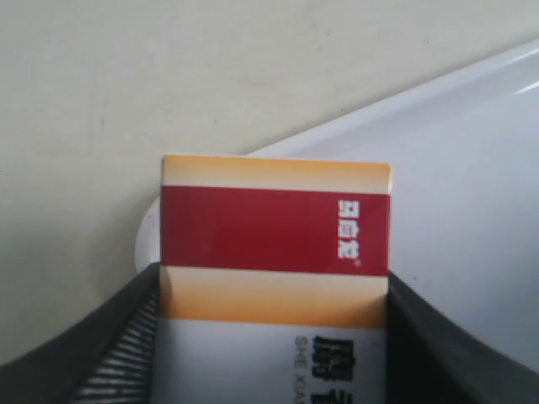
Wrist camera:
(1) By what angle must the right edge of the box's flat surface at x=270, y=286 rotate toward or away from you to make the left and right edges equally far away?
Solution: Turn it away from me by 2 degrees
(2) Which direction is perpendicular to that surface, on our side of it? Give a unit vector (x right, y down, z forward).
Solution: x=-0.04, y=-0.02, z=-1.00
